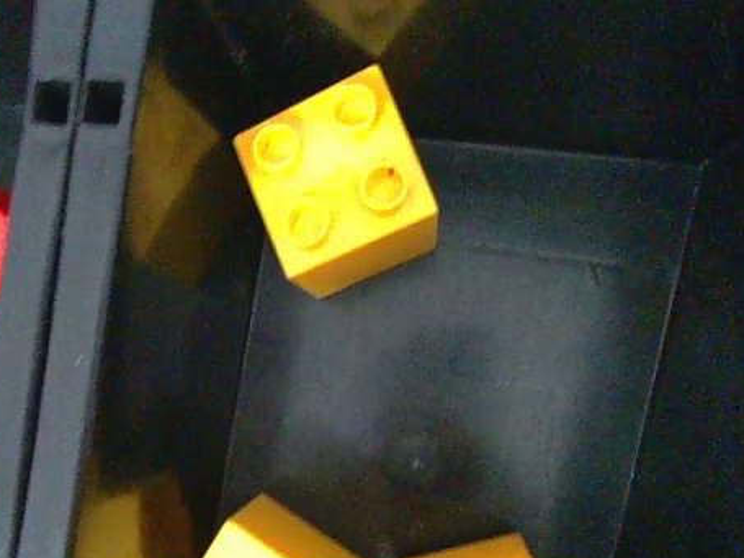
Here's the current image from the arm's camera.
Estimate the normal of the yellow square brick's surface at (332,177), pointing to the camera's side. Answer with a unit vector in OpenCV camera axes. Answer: [-0.06, -0.11, -0.99]
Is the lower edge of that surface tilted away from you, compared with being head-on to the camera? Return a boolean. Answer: False
